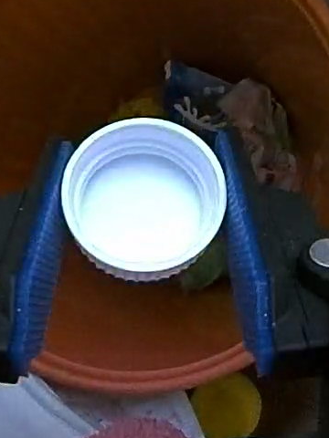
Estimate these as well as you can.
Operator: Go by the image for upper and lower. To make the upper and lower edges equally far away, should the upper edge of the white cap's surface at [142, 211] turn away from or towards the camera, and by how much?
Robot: turn it towards the camera by 4 degrees
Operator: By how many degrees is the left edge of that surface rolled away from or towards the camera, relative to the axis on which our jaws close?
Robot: towards by 1 degree
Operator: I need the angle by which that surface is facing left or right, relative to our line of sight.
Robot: right by 1 degree
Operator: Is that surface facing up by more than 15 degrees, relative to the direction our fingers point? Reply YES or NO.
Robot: YES
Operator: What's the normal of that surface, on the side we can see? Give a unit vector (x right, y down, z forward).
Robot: x=0.06, y=-0.06, z=-1.00
